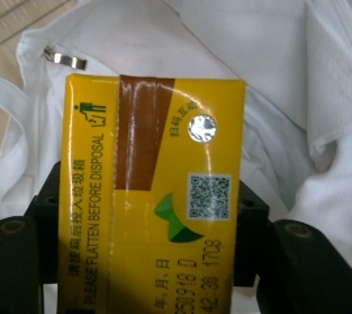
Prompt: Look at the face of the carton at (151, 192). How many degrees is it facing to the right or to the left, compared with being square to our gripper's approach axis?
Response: Left by 3°.

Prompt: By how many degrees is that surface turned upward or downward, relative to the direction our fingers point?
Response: Up by 14°.

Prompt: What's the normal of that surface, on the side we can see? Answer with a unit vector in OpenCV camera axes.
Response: x=0.18, y=0.05, z=-0.98

